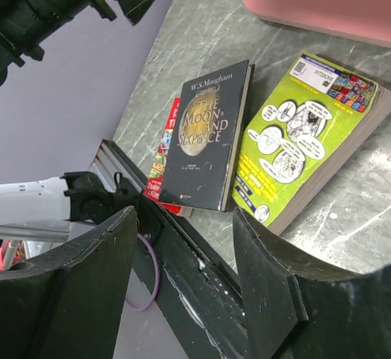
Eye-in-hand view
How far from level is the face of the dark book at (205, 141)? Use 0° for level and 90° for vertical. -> 2°.
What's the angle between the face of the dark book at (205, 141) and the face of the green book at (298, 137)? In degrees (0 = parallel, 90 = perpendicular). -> 3°.
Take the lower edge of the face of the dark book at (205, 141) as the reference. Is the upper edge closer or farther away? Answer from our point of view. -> Farther away.
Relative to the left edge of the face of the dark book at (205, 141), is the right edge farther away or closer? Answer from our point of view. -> Closer.
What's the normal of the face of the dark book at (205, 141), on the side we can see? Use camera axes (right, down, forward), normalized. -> [-0.74, -0.23, -0.64]
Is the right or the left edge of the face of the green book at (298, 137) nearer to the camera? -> The right edge.
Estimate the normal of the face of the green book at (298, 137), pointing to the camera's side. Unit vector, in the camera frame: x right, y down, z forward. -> [-0.76, -0.25, -0.60]
